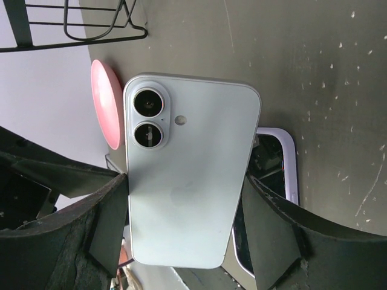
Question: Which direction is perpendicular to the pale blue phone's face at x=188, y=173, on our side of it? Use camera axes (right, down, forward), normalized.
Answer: (-0.01, 0.47, -0.88)

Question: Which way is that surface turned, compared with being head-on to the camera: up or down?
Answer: down

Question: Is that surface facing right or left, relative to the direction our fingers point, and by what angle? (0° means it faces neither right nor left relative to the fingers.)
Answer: 1° left

